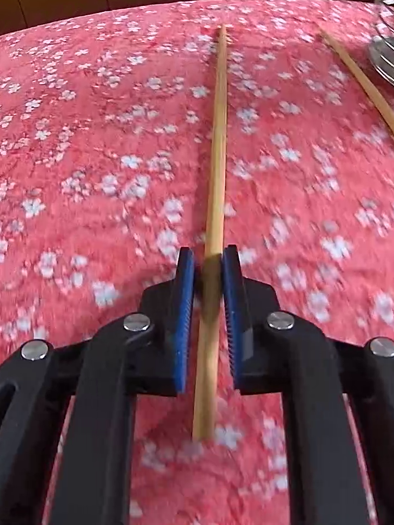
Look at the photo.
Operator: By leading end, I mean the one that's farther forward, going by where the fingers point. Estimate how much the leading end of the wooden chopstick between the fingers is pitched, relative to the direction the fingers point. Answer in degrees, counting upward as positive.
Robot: 36
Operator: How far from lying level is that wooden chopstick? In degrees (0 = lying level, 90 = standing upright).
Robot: 1 degree.
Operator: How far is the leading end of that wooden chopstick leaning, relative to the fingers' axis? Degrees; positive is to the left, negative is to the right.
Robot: -4
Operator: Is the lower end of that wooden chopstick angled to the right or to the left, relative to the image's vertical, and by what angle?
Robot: Left by 3 degrees.
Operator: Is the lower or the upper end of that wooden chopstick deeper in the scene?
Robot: Upper.
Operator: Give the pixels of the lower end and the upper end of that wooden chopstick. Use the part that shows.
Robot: (202, 440) and (224, 25)
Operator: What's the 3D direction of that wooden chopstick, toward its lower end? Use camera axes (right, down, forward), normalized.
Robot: (-0.07, 0.91, -0.41)
